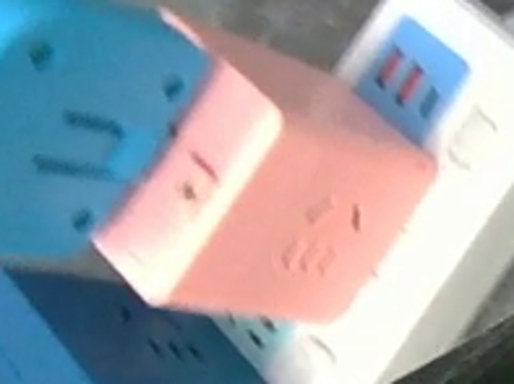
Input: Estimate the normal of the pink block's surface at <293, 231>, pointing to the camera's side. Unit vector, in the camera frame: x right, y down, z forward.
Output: (0.49, 0.54, -0.69)
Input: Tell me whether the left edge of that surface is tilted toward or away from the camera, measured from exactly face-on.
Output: toward
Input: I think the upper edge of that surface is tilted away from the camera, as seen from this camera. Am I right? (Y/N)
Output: N
